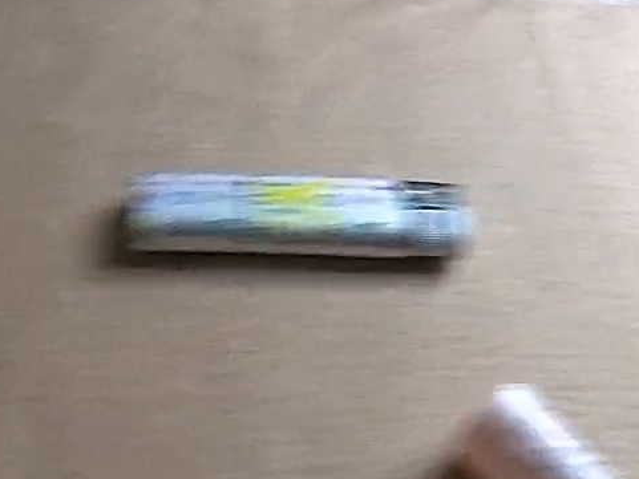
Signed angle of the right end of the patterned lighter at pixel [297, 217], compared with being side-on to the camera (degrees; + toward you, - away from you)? -3
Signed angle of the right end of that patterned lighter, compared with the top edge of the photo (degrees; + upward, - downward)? -3
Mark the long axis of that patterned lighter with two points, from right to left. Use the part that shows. [473, 230] and [121, 210]
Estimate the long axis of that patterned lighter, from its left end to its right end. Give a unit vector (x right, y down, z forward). (1.00, 0.06, 0.08)
